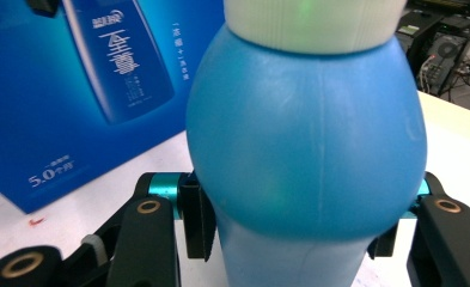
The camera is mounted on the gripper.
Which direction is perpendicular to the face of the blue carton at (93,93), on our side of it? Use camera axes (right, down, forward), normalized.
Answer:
(0.62, 0.51, -0.60)
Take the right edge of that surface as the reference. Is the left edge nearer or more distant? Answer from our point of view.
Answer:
Nearer.
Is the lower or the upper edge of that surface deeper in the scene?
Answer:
The lower edge.
